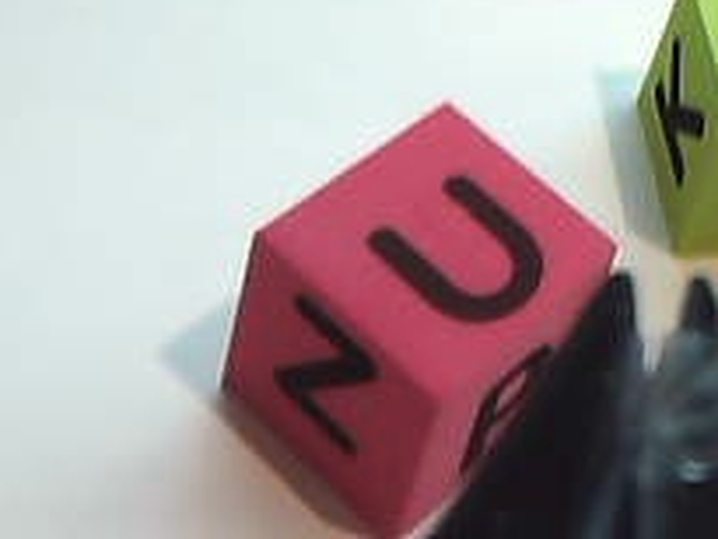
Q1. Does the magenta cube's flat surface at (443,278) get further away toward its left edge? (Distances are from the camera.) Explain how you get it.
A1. Normal (right, down, forward): x=0.13, y=-0.58, z=-0.80
Result: Nope

